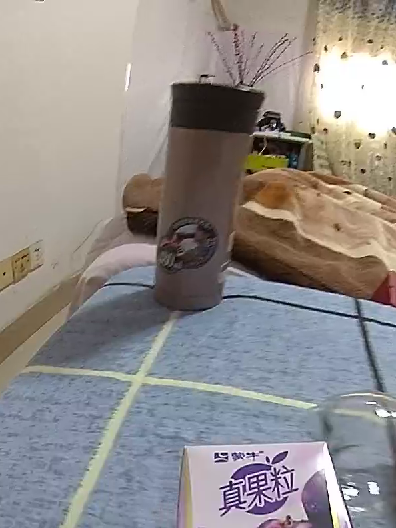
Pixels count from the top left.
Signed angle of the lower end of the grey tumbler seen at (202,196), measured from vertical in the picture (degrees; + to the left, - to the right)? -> 9
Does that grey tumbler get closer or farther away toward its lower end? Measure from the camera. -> Farther away.
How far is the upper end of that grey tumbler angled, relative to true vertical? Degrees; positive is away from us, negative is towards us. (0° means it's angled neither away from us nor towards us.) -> 0
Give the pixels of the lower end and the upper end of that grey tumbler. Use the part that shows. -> (186,311) and (223,84)
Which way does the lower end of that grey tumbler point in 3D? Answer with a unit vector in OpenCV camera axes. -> [-0.11, 0.94, 0.32]
